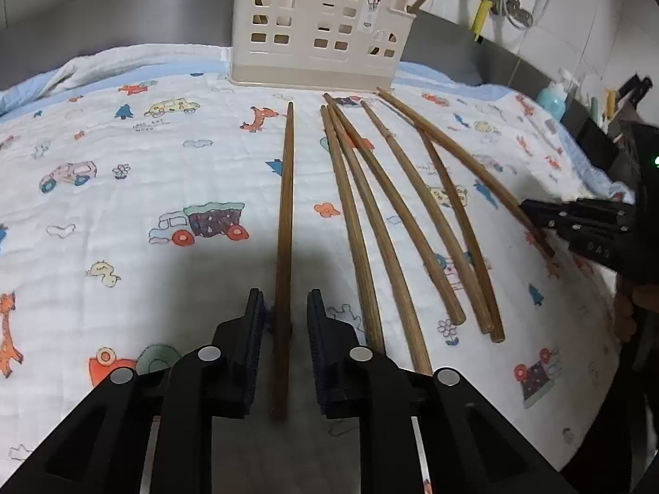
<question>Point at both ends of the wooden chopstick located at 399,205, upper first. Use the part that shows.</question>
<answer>324,94 and 460,324</answer>
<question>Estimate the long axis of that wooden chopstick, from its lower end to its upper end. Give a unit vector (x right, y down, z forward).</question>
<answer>[-0.31, -0.81, 0.50]</answer>
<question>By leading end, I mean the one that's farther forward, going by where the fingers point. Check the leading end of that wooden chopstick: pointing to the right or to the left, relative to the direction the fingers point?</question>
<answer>to the left</answer>
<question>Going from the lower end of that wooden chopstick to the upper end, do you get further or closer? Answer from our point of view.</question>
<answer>further</answer>
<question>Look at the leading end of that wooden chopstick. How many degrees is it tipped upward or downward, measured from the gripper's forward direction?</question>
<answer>upward by 37 degrees</answer>
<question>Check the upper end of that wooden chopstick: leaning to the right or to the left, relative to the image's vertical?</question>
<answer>to the left</answer>
